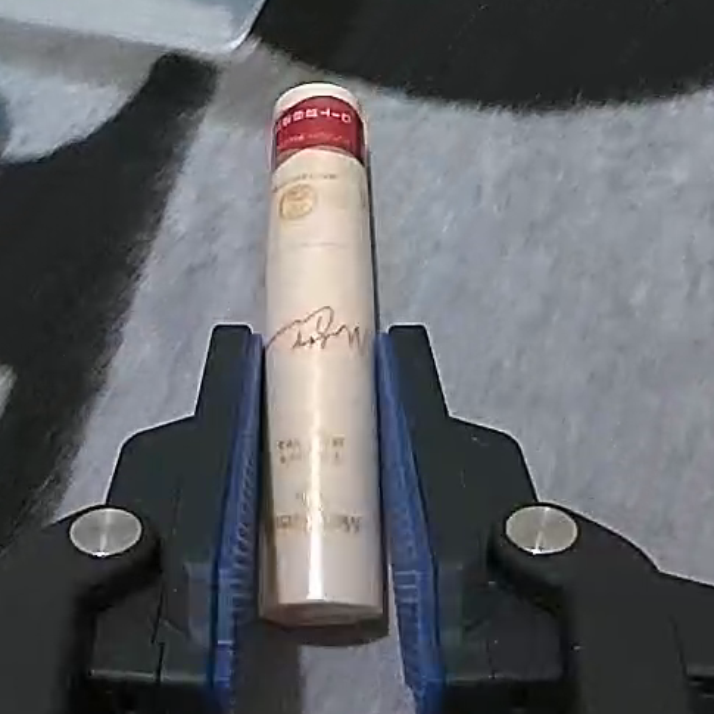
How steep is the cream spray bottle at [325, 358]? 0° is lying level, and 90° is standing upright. 1°
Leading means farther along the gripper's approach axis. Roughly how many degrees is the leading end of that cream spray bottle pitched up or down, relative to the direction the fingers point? 33° up
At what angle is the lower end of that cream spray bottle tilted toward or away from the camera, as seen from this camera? 31° toward
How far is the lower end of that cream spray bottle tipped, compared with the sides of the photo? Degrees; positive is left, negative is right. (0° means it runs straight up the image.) 0
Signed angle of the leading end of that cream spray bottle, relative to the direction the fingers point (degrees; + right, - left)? 1
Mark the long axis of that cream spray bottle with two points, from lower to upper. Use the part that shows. [323, 629] and [325, 84]
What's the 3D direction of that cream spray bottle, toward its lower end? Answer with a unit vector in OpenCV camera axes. [0.02, 0.88, -0.47]
